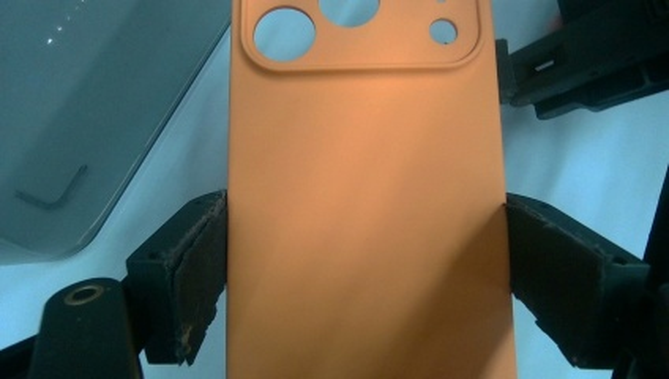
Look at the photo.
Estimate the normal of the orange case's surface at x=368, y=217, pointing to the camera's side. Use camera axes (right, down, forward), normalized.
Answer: [0.00, -0.05, -1.00]
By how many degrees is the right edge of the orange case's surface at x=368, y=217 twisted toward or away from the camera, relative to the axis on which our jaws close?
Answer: 0 degrees.
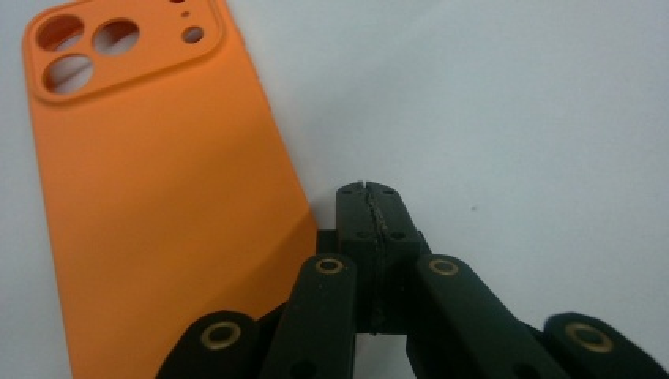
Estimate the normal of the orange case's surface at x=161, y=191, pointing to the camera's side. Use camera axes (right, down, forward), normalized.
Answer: [0.03, -0.26, -0.97]
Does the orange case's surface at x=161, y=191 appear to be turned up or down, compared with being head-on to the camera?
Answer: Up.
